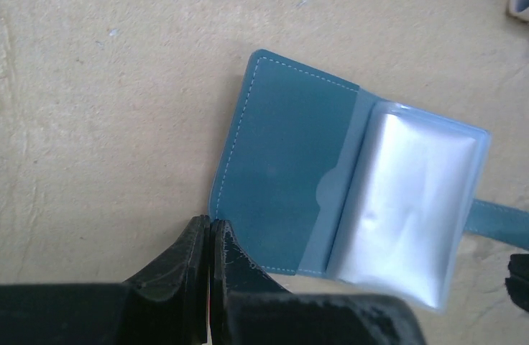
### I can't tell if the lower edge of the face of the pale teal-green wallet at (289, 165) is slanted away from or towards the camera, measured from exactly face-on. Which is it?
Away from the camera

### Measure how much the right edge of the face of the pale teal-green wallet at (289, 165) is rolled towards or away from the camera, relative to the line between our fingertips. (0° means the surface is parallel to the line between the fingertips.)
Away from the camera by 11 degrees

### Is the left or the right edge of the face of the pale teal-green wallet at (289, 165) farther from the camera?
The right edge

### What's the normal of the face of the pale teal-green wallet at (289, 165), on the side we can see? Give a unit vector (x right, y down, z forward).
x=0.30, y=0.19, z=-0.93

